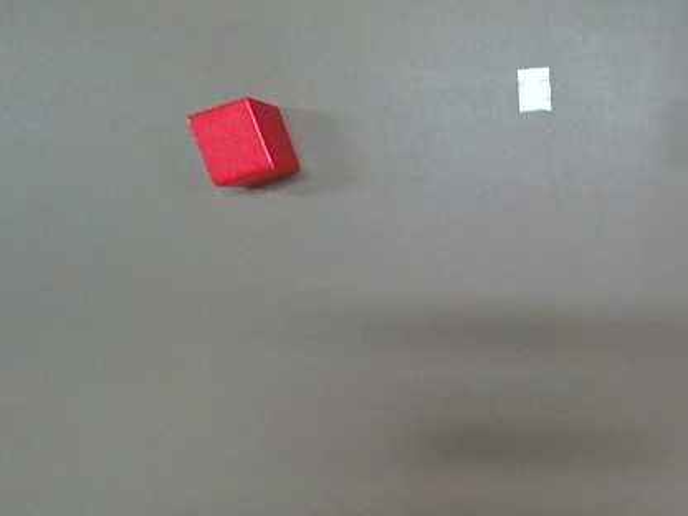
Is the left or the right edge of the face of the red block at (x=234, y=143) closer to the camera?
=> the right edge
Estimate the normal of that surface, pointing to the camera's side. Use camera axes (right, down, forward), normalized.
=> (-0.34, 0.15, -0.93)
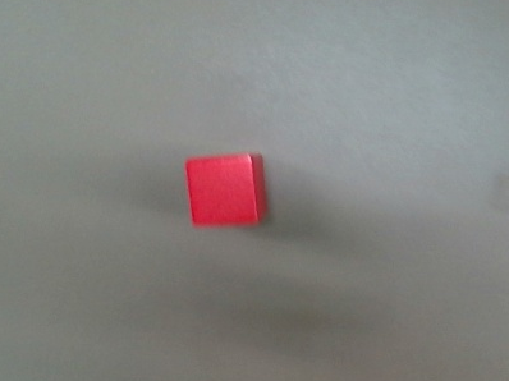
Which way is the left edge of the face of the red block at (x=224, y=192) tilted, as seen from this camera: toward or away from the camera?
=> away from the camera
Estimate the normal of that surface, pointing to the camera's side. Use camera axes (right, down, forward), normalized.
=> (-0.19, 0.11, -0.98)
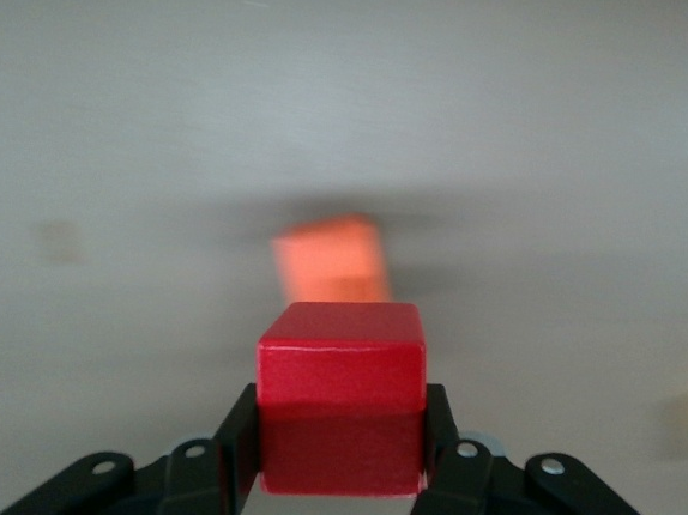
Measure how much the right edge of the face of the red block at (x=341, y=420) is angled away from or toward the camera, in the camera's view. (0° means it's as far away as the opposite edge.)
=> 7° toward the camera
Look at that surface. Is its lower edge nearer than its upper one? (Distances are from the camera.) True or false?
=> false
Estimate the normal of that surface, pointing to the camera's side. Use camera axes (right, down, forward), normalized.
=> (-0.12, 0.10, -0.99)
